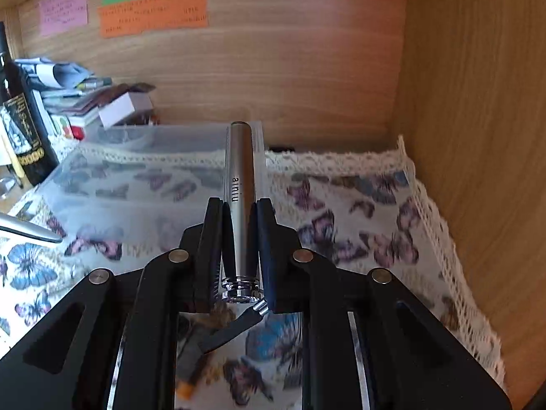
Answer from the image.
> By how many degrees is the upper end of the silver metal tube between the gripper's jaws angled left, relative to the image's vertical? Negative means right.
1
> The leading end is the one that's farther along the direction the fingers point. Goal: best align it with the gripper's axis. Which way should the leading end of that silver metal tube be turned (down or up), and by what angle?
Turn it down by 31 degrees
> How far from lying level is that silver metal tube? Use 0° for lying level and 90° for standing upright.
14 degrees
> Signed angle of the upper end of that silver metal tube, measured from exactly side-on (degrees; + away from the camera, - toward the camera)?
33
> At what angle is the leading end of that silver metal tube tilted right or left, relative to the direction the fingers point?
0 degrees
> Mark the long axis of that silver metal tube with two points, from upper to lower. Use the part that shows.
(240,122) and (242,302)
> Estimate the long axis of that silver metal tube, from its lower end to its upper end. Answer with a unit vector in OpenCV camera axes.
x=-0.09, y=-0.86, z=0.50
